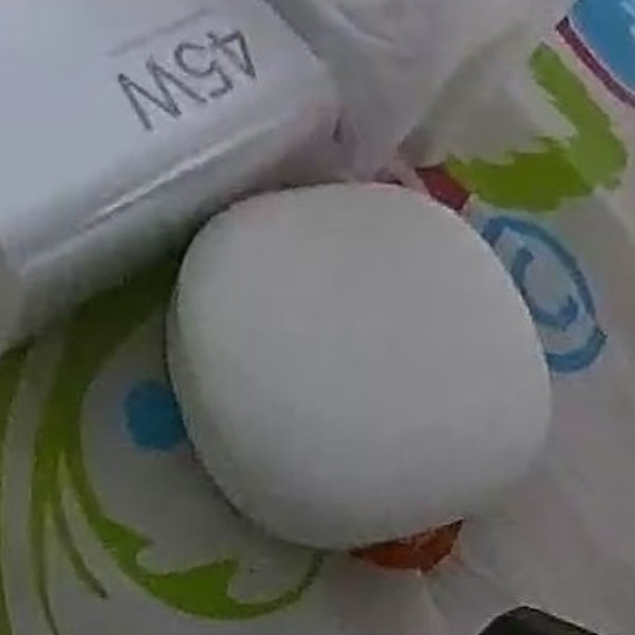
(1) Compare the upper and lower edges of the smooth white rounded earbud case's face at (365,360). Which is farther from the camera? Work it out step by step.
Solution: Normal (right, down, forward): (0.45, -0.38, -0.81)
Result: upper
